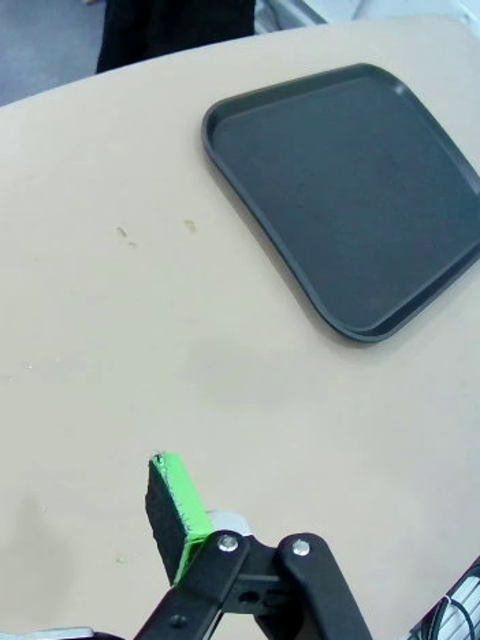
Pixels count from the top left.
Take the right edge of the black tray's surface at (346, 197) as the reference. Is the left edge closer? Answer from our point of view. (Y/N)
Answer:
Y
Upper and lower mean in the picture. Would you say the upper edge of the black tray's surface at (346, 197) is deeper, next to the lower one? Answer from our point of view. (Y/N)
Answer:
Y
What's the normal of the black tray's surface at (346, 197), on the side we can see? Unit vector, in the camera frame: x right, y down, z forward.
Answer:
[0.33, -0.32, -0.89]
